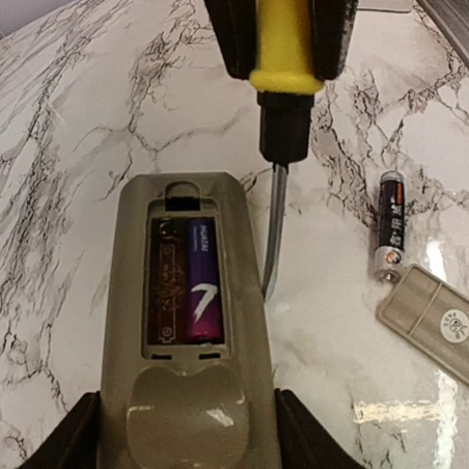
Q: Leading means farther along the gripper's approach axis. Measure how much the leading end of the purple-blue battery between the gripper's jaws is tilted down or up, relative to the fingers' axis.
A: up by 29°
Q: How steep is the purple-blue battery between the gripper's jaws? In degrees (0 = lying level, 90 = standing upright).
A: 3°
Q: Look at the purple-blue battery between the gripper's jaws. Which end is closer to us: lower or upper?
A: the lower end
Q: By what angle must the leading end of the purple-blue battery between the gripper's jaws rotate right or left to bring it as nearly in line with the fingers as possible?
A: 0°
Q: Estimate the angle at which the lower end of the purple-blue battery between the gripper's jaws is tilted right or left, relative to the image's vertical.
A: right by 2°
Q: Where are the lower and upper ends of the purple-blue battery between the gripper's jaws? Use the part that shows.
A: (206, 342) and (200, 219)
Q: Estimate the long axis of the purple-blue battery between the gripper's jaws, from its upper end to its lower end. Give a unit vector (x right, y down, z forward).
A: [0.09, 0.81, -0.58]
